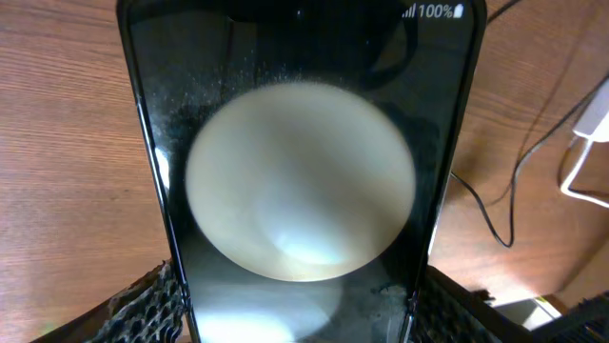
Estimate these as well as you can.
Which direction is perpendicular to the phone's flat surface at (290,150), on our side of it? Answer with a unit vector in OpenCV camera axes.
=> x=0.03, y=0.38, z=-0.92
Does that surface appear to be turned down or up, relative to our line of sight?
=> down
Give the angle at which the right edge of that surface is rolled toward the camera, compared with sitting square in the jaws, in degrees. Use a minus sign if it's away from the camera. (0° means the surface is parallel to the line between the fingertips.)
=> -2
